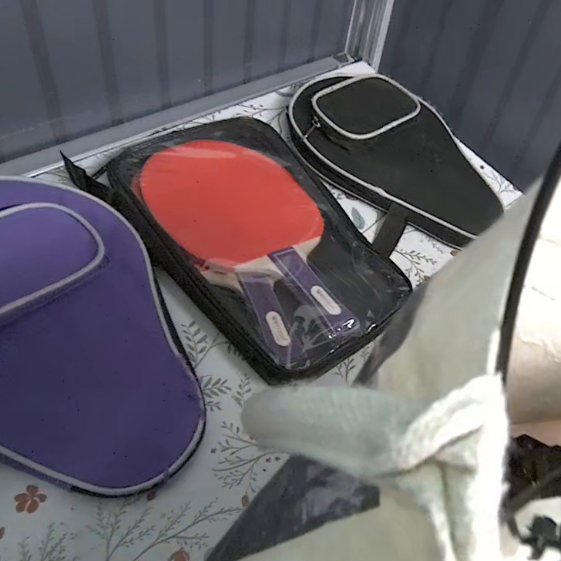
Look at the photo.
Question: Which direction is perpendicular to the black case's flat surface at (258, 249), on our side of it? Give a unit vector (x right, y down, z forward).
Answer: (0.12, -0.61, -0.78)

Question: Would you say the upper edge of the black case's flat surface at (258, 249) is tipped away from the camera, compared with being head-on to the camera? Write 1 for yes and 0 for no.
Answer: 1

